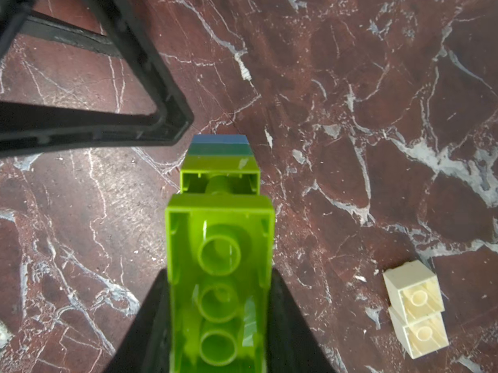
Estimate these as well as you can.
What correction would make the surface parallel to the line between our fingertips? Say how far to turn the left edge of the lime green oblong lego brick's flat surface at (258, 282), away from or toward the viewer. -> turn it 3 degrees toward the viewer
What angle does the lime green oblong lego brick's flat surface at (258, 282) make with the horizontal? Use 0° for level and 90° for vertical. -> 8 degrees
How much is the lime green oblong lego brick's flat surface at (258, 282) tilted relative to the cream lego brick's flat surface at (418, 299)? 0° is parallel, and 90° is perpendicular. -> 6 degrees
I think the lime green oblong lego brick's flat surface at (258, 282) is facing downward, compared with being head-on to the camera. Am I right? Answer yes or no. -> yes
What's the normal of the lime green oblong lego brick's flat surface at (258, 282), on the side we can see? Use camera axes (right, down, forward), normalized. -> [0.05, 0.28, -0.96]
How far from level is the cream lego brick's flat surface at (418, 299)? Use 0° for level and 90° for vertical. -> 2 degrees
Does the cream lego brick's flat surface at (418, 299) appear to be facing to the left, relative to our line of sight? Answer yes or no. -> no
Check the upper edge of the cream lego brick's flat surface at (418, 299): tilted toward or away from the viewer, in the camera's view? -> toward
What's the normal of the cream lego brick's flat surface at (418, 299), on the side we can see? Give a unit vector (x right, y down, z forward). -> [0.13, 0.35, -0.93]
